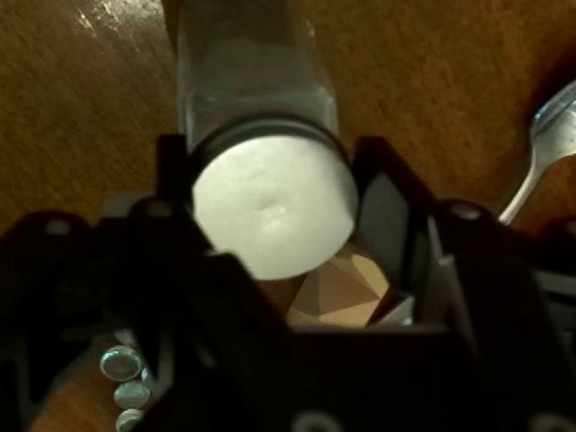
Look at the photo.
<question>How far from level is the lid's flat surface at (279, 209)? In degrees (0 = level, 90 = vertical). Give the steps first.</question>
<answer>Normal (right, down, forward): x=0.21, y=0.43, z=-0.88
Up: x=0.21, y=0.60, z=-0.77
Result: 12°.</answer>
